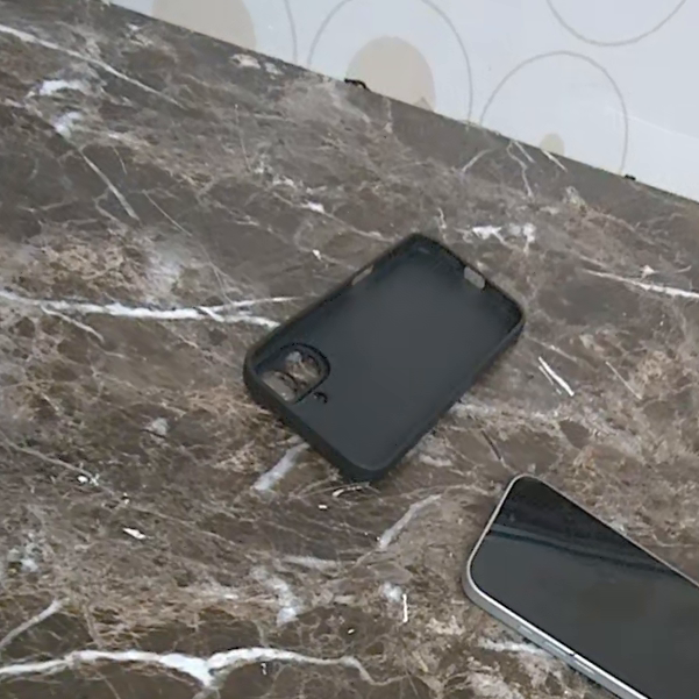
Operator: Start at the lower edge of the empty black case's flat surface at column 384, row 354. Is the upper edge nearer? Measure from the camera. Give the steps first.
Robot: Normal (right, down, forward): x=0.19, y=-0.73, z=-0.65
Result: No
